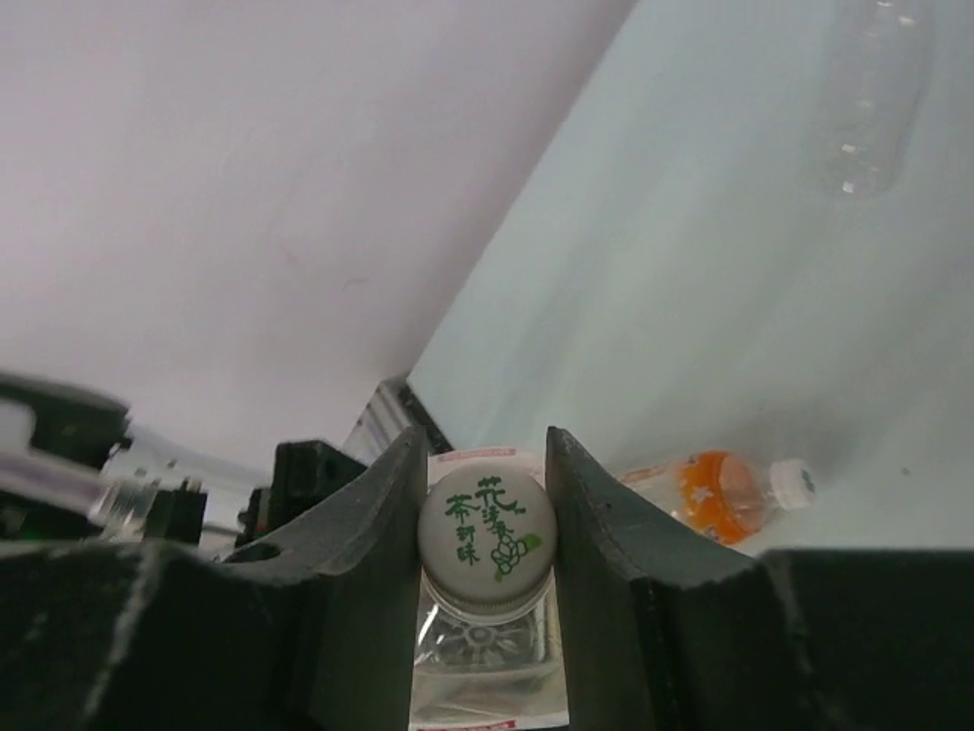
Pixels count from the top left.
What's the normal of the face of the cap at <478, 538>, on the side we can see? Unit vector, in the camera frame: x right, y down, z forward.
[-0.17, -0.46, -0.87]
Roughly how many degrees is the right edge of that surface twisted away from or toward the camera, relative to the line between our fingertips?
toward by 9 degrees
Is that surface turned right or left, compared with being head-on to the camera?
left
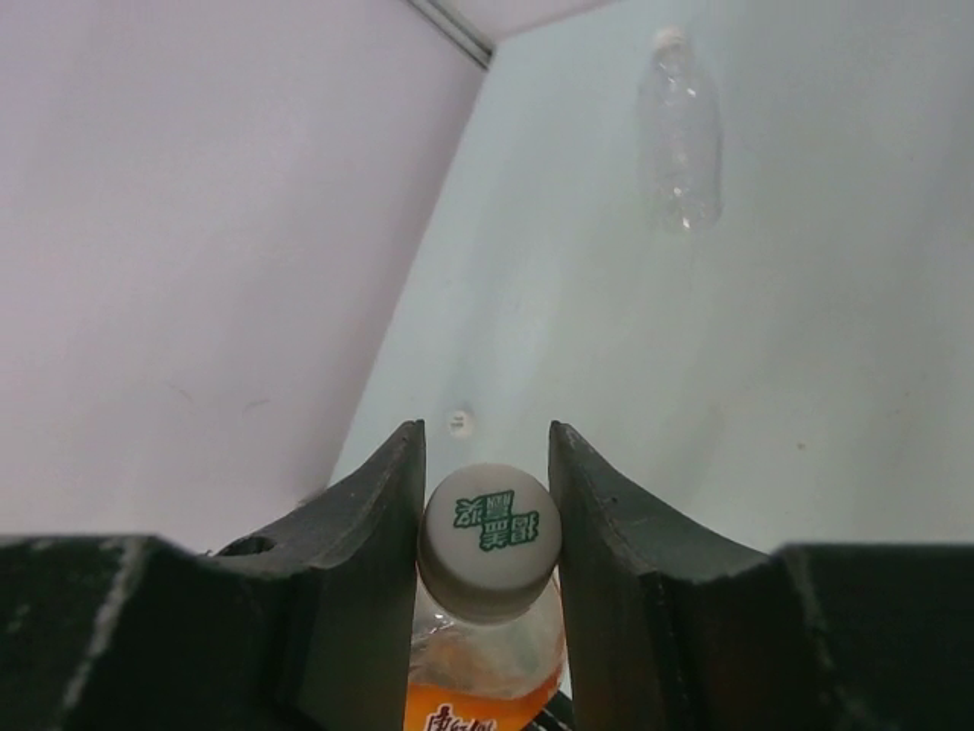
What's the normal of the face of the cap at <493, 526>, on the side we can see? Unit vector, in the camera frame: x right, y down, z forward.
[0.01, -0.68, -0.73]
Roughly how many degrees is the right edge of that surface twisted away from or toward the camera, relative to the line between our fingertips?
away by 2 degrees
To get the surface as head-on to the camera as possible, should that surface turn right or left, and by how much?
turn it left by 1 degree
